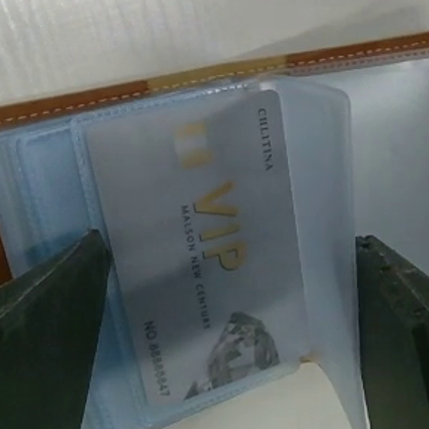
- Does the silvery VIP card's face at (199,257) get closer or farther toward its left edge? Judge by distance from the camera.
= closer
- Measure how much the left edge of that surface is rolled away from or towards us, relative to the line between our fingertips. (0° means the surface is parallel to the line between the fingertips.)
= 23 deg towards
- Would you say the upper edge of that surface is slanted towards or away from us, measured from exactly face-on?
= towards
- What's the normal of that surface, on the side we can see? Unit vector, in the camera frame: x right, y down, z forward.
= [0.32, 0.24, -0.92]
